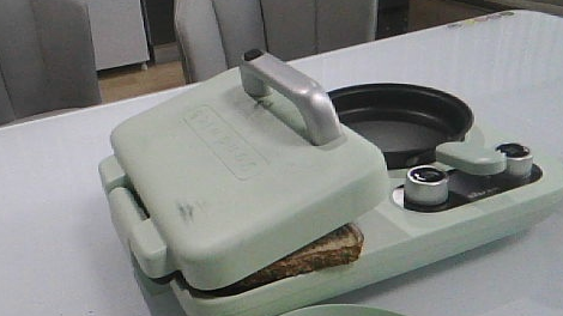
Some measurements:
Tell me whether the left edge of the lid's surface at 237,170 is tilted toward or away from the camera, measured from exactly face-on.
away
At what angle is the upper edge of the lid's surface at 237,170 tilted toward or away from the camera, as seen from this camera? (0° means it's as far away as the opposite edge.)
away by 55 degrees
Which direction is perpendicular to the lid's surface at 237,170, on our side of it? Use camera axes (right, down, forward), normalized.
x=-0.25, y=-0.79, z=-0.55
